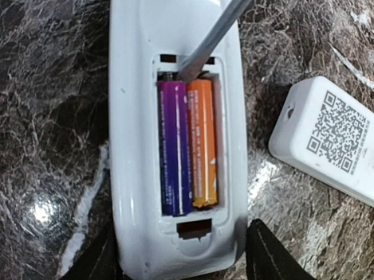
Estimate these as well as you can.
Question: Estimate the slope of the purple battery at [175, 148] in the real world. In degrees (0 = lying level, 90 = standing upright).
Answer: 1 deg

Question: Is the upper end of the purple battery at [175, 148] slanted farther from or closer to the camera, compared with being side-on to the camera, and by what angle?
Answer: Closer by 4 deg

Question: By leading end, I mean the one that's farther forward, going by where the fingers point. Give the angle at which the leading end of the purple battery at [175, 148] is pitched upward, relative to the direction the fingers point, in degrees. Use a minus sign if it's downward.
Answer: 57

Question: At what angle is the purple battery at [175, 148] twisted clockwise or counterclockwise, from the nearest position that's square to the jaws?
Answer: CCW by 1 deg

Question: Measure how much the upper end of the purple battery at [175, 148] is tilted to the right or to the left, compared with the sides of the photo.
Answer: Left by 2 deg

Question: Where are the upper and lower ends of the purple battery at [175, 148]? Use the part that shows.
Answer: [173, 81] and [177, 215]

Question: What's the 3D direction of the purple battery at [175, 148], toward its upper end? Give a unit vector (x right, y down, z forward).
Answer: [-0.03, -1.00, -0.03]

